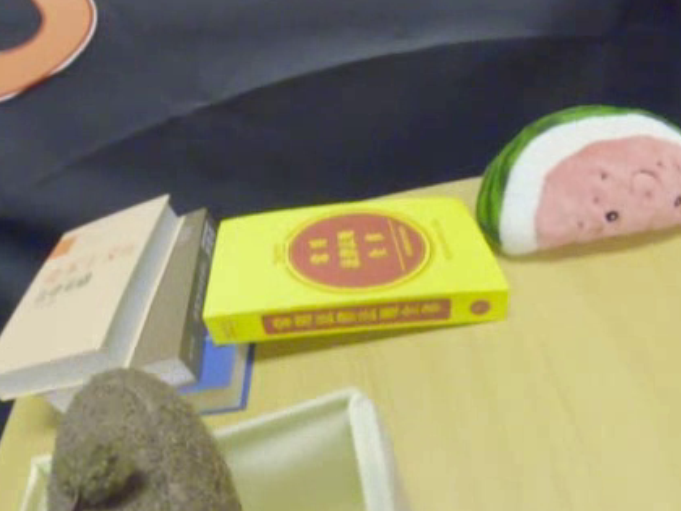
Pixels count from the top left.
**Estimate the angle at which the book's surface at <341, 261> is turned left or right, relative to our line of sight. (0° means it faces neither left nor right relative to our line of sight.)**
left by 7°

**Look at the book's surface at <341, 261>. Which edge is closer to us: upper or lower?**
lower

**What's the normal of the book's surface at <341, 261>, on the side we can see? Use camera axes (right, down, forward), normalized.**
(-0.08, -0.79, -0.61)

